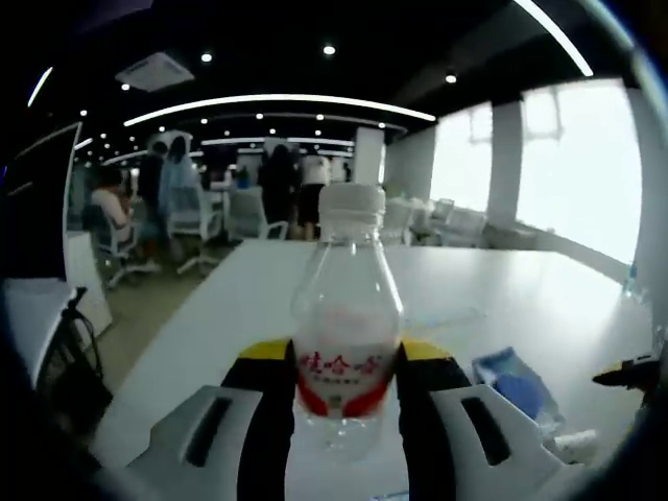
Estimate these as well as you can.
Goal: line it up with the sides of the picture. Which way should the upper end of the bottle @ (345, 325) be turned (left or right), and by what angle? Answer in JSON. {"turn": "left", "degrees": 5}
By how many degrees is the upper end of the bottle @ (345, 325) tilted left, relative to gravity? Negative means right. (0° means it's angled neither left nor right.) 1
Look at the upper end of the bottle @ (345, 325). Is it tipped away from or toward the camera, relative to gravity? Away.
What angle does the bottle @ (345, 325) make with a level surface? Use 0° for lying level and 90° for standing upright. 69 degrees.
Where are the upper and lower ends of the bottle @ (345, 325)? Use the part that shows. (356, 184) and (332, 461)
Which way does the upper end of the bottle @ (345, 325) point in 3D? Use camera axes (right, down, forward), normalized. [0.08, -0.99, 0.06]
